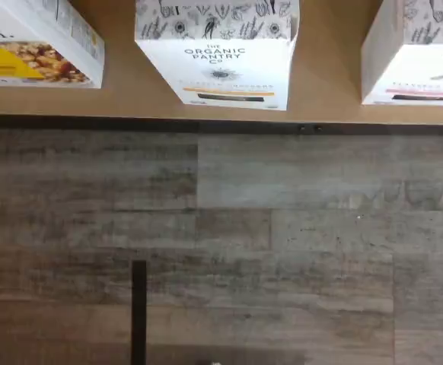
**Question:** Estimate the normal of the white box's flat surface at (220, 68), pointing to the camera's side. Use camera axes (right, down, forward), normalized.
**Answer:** (-0.05, 0.99, -0.12)

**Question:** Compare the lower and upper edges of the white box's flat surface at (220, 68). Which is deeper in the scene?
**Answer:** Lower.

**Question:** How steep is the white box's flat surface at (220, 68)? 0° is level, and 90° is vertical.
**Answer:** 89°.

